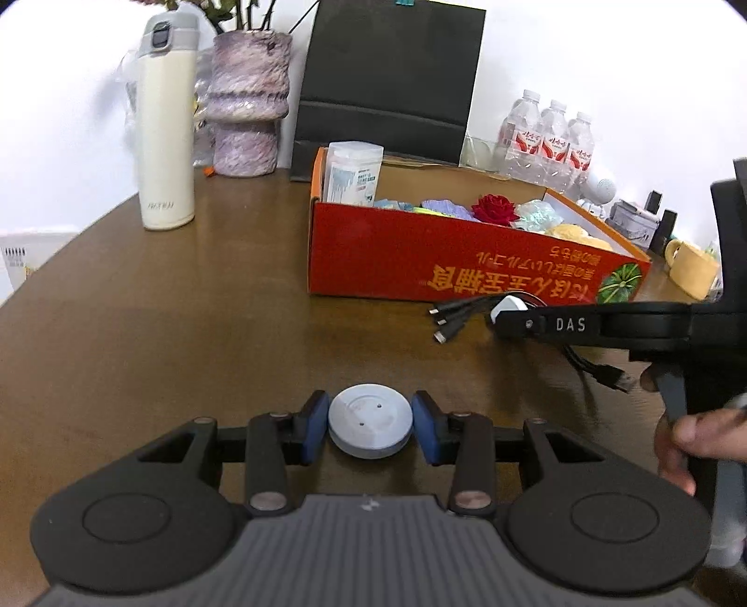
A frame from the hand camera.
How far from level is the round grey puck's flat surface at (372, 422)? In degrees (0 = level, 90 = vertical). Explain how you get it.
Normal (right, down, forward): x=0.13, y=-0.72, z=-0.68
Up: x=0.14, y=-0.82, z=-0.55
Result: 9 degrees
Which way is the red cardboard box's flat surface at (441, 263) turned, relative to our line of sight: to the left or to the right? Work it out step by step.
Normal (right, down, forward): x=0.10, y=0.62, z=-0.78
Result: To the right
